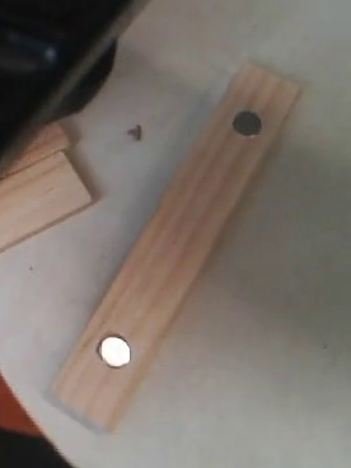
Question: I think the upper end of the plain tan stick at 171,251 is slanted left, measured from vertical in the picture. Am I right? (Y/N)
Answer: N

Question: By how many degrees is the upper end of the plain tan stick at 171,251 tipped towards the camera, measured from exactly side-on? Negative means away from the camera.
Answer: -22

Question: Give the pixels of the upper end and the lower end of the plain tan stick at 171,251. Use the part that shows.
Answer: 273,73 and 78,416

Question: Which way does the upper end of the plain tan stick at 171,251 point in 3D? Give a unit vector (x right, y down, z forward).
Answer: (0.44, -0.82, 0.37)

